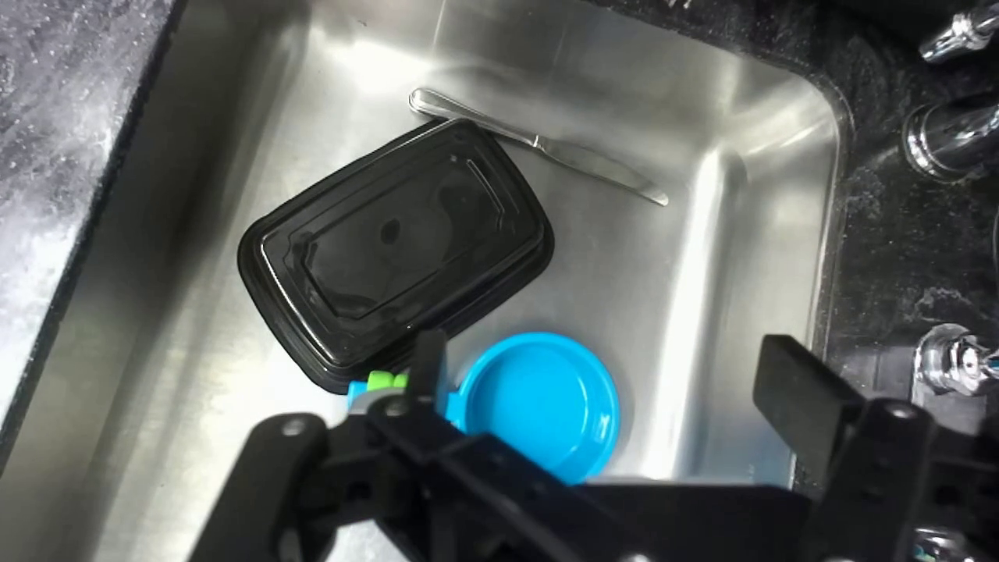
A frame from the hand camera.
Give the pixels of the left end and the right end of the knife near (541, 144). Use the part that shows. (410, 92) and (671, 196)
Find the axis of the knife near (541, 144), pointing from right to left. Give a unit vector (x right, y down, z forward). [-0.93, -0.32, -0.20]
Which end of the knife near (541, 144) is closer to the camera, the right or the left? Left
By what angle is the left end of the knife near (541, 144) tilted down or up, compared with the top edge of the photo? 22 degrees up
